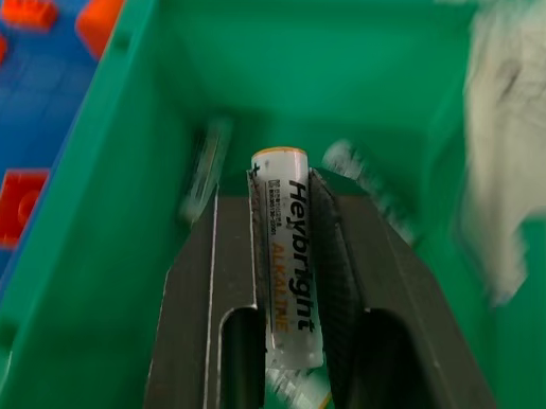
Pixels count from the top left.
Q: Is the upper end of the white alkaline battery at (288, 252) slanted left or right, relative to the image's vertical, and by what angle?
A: Left by 5 degrees
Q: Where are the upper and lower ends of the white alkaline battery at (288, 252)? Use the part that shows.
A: (278, 147) and (298, 369)
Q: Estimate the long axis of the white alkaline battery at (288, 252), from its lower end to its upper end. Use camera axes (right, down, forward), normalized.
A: (-0.07, -0.98, 0.20)
